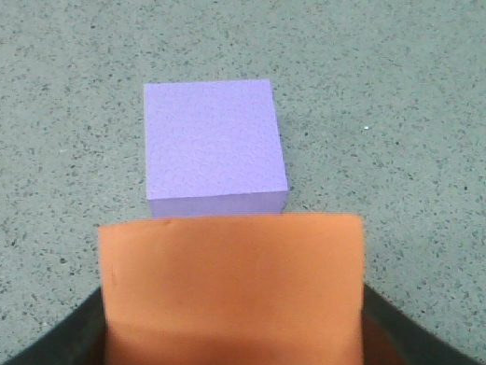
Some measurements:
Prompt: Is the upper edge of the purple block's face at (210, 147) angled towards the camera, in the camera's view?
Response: no

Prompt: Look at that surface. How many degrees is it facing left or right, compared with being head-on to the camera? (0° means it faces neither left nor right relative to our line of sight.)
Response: 0 degrees

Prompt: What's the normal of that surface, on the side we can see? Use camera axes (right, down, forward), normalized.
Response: x=0.06, y=-0.48, z=-0.88

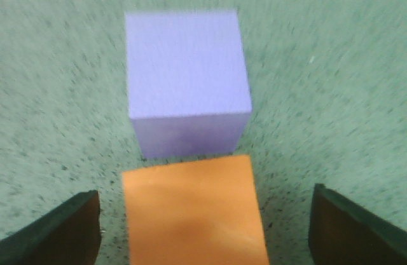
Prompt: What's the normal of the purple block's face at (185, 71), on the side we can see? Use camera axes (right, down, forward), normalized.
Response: x=0.04, y=-0.35, z=-0.94

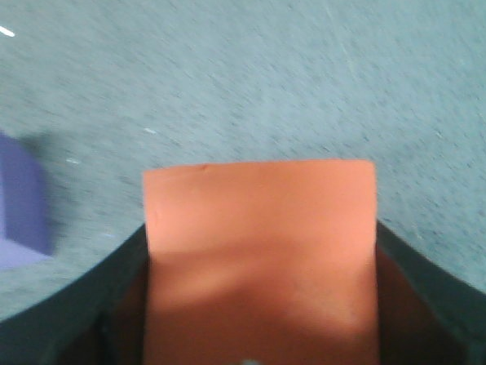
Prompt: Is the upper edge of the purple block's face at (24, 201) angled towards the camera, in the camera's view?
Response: no

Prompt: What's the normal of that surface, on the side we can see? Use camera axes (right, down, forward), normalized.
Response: x=0.96, y=-0.22, z=0.15

